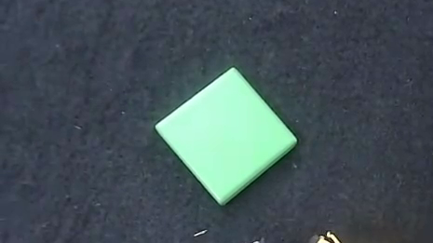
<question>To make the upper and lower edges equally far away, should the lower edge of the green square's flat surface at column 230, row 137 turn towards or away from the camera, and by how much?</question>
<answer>turn it away from the camera by 15°</answer>
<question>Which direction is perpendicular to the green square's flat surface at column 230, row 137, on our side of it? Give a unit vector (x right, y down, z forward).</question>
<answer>(-0.07, -0.29, -0.96)</answer>
